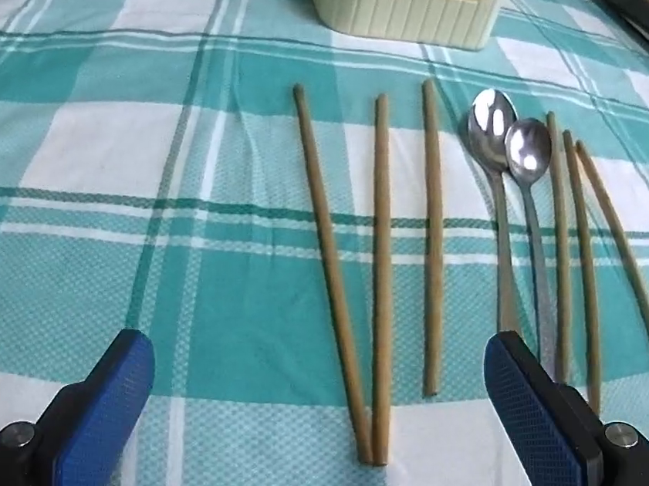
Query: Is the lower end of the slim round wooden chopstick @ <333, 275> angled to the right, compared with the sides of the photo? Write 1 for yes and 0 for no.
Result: 1
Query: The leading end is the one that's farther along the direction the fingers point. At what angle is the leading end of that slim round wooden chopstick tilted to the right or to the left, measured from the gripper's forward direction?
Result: 9 degrees to the left
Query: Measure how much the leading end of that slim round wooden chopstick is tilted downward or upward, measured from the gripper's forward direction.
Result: 33 degrees upward
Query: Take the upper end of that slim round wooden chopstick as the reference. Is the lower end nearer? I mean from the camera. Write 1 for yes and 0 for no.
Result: 1
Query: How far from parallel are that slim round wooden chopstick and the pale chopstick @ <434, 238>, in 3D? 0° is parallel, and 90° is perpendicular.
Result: 17 degrees
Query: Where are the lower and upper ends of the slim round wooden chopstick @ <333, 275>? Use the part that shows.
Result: <367, 464> and <297, 84>
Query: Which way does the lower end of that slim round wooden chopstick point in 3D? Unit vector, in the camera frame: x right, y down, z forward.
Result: [0.14, 0.78, -0.61]
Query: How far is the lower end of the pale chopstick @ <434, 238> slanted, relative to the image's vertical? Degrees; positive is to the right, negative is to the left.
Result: 0
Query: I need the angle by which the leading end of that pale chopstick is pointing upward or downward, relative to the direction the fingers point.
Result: 31 degrees upward
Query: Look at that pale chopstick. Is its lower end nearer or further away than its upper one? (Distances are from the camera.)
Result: nearer
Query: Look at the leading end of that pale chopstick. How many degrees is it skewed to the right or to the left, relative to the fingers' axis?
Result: 11 degrees to the right
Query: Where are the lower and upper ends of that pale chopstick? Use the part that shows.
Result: <430, 396> and <428, 79>
